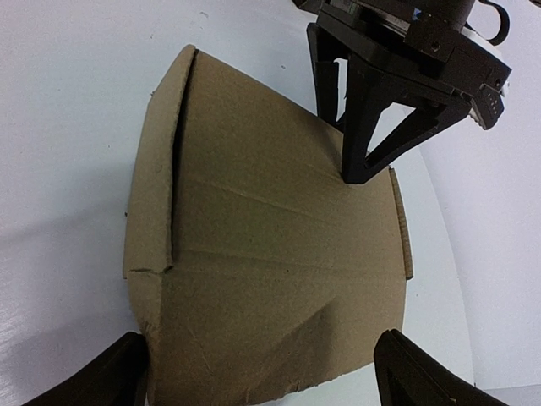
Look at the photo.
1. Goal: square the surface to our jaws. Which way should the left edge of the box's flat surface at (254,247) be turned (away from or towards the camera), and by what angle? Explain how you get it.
Normal (right, down, forward): [0.67, -0.25, -0.70]
Line between the fingertips: [1.00, -0.02, 0.03]
Result: turn it 41 degrees away from the camera
